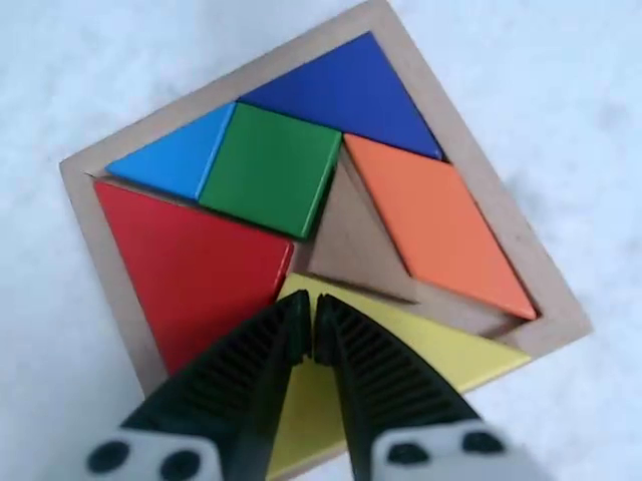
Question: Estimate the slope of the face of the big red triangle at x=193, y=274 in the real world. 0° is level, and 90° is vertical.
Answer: 1°

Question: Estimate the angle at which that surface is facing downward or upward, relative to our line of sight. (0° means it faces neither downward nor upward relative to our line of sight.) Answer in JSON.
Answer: {"direction": "up", "degrees": 6}

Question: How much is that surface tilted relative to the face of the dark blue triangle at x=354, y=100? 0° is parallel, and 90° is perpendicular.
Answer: 3°

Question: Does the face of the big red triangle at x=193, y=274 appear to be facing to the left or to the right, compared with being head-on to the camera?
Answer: left

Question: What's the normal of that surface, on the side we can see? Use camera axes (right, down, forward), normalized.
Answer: (-0.13, -0.16, -0.98)

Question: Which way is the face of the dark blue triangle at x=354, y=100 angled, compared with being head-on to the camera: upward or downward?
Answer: up

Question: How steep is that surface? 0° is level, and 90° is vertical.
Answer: 3°

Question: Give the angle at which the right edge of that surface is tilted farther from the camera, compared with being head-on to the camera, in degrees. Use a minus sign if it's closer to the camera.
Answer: -4

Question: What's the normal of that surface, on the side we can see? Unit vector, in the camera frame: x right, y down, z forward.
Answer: (-0.13, -0.21, -0.97)

